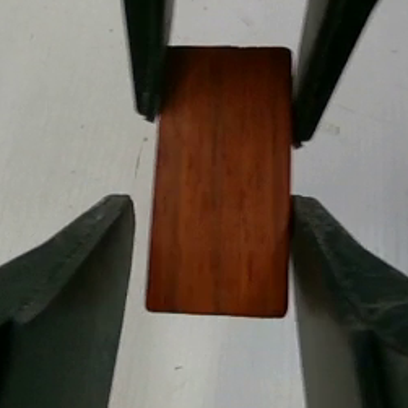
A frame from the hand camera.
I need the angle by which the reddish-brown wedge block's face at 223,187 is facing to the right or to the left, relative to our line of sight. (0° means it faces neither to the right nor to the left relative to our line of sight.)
4° left.
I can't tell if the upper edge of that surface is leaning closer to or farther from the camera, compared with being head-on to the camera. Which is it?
Farther.
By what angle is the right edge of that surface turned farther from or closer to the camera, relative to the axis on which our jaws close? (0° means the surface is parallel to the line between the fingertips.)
2° closer.
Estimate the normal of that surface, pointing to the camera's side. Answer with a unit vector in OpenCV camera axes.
x=-0.09, y=-0.17, z=-0.98
